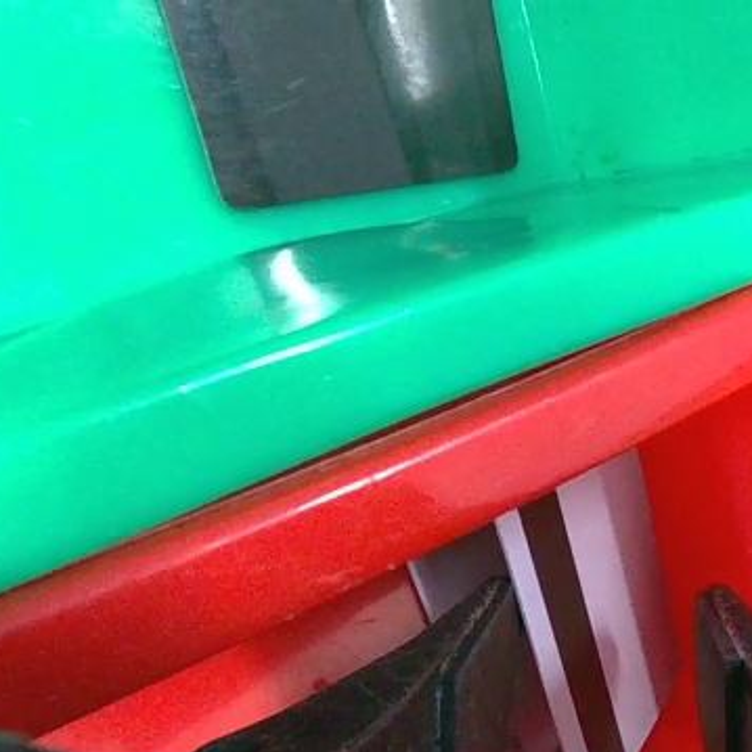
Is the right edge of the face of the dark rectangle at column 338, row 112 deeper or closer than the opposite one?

Deeper.

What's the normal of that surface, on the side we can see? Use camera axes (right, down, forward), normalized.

(0.35, 0.11, -0.93)

